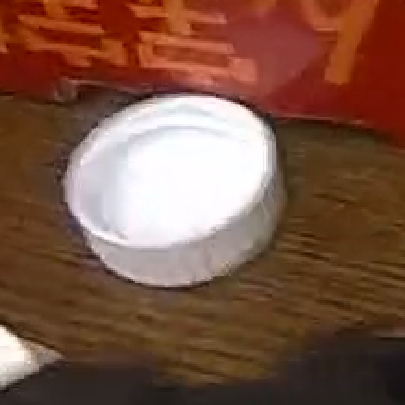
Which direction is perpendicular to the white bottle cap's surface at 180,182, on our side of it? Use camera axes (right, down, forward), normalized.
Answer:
(-0.34, -0.64, -0.69)
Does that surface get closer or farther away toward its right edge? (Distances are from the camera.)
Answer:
Closer.
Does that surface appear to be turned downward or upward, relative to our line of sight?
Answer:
Up.
